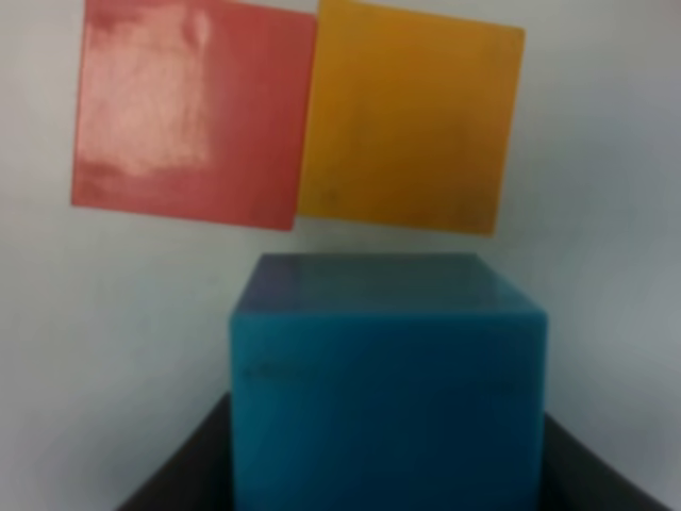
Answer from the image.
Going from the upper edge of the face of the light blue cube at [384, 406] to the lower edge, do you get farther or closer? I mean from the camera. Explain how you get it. Normal (right, down, forward): [0.05, 0.19, -0.98]
Result: farther
